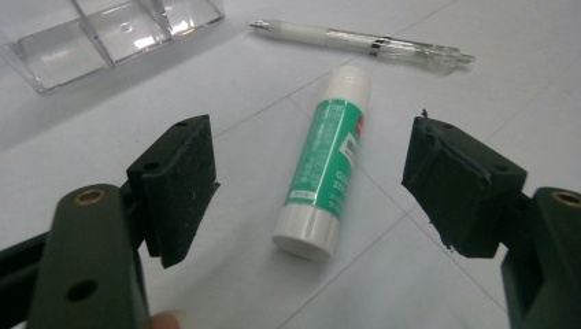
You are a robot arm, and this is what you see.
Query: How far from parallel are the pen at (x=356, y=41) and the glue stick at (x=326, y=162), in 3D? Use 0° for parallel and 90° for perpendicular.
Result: 84 deg
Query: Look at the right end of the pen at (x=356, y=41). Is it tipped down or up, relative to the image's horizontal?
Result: down
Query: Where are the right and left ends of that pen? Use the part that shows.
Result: (x=472, y=62) and (x=250, y=23)
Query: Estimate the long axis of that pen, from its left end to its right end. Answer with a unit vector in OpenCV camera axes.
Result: (0.98, 0.18, -0.03)
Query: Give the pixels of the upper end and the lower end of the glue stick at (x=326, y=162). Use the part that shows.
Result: (x=352, y=66) and (x=301, y=256)
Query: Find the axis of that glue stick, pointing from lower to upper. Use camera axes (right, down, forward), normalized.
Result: (0.28, -0.85, 0.44)
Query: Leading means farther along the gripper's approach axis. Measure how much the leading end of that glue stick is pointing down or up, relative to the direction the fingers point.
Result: up by 45 deg
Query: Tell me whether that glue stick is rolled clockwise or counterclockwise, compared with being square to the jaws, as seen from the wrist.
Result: clockwise
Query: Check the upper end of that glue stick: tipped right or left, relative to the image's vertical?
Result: right
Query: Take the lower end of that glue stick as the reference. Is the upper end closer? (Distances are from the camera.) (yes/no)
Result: no
